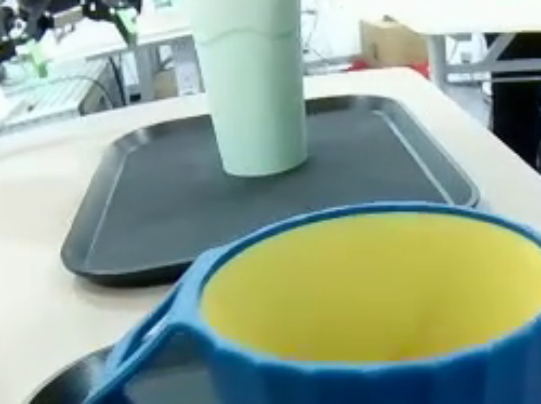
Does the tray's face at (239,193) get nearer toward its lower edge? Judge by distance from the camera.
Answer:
Yes.
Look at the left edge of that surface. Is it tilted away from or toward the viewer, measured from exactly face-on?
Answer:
Away.
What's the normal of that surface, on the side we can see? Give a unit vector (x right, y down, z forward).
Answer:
[-0.14, -0.93, -0.35]
